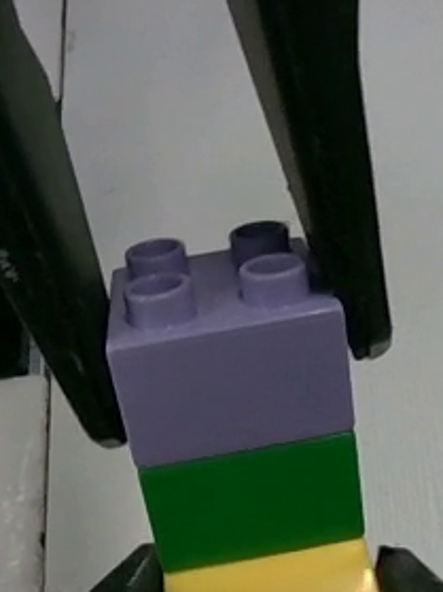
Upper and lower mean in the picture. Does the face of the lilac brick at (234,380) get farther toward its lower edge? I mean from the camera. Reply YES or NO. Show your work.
Normal (right, down, forward): [0.08, 0.36, -0.93]
Result: YES
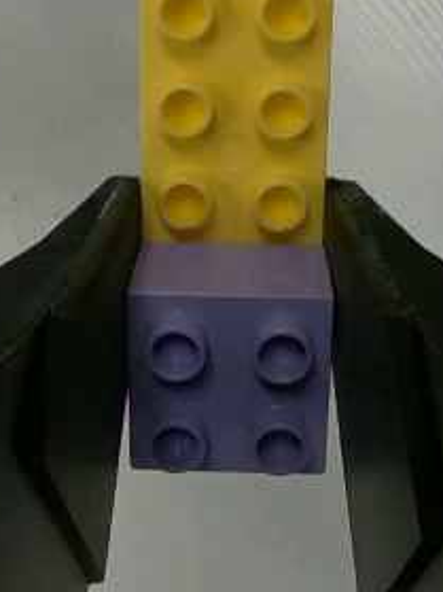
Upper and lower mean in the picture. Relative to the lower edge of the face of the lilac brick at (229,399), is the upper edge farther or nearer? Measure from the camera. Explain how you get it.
Normal (right, down, forward): [-0.02, 0.43, -0.90]
Result: nearer
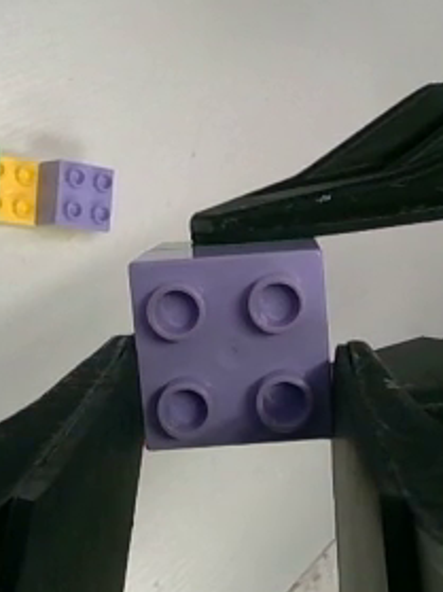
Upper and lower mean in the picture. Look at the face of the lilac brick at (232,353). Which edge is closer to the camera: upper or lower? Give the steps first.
Normal (right, down, forward): [0.03, 0.11, -0.99]
Result: upper
